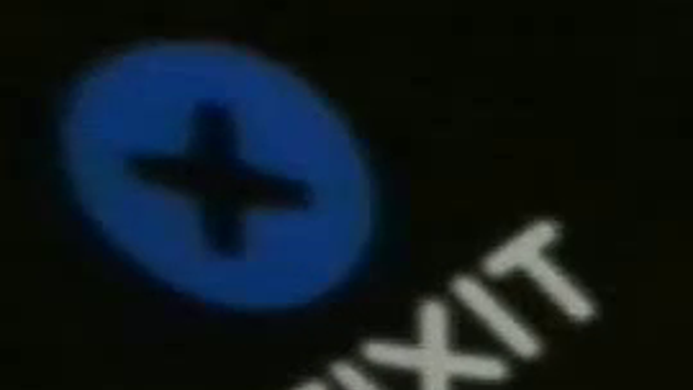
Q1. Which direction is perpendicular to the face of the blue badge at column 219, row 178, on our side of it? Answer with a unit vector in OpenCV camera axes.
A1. [-0.42, 0.35, -0.84]

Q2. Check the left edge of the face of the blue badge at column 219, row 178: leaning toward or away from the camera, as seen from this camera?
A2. away

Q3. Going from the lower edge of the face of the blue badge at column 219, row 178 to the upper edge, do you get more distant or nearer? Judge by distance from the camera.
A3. nearer

